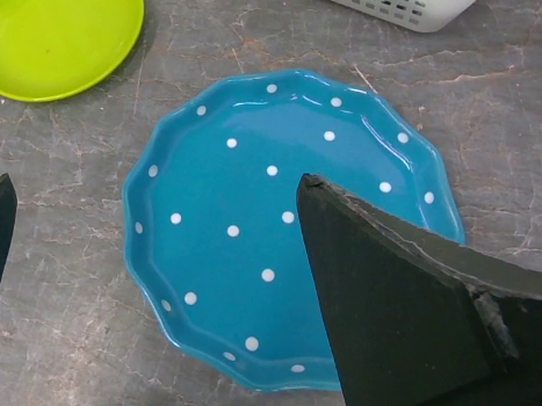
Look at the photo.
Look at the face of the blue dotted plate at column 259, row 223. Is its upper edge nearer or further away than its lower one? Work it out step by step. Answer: Normal (right, down, forward): (0.01, -0.30, -0.95)
Result: further away
